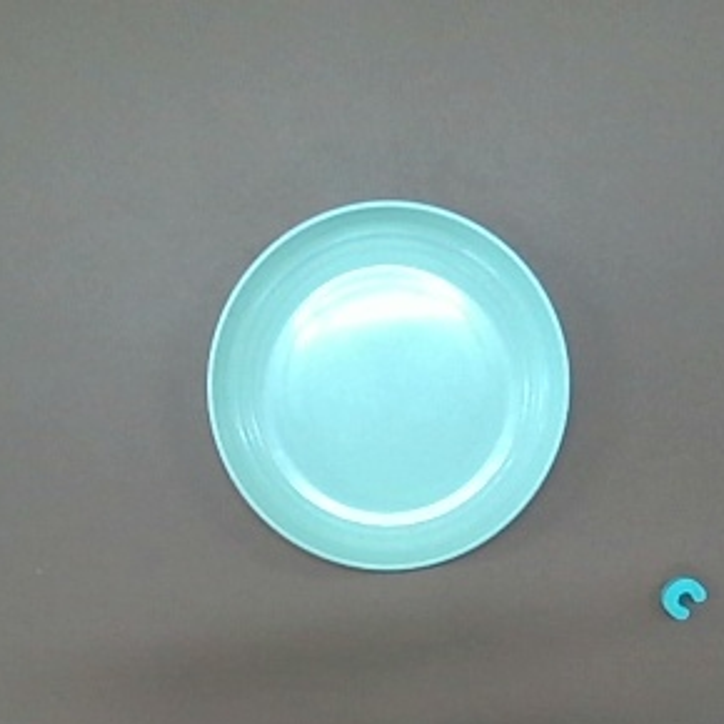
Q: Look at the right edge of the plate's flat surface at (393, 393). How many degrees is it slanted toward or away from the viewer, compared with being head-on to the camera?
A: 2° away
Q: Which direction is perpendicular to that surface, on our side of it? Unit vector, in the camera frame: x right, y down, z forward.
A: (0.01, -0.02, -1.00)
